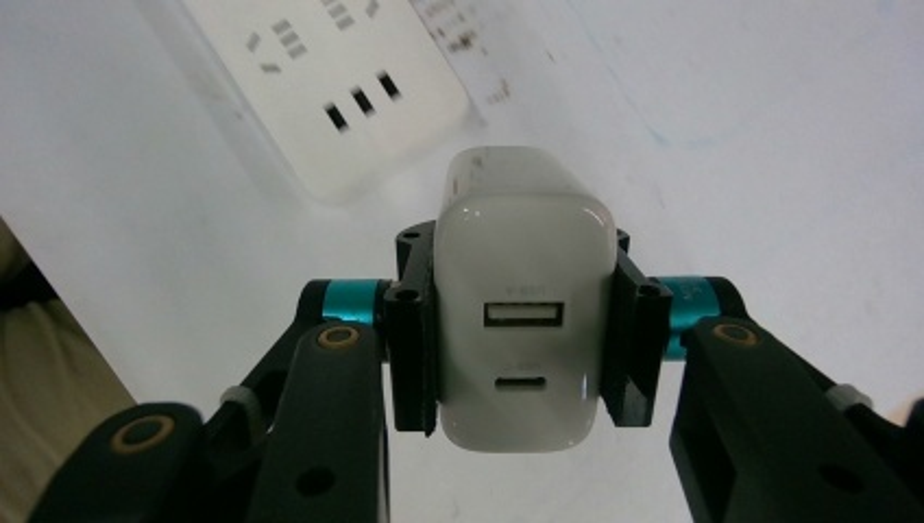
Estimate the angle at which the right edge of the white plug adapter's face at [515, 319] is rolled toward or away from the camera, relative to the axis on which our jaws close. 0°.
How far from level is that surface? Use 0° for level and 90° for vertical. 17°.
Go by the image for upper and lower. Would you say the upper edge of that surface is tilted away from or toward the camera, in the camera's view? Toward.
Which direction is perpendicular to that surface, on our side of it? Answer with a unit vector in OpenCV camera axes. x=0.01, y=0.29, z=-0.96
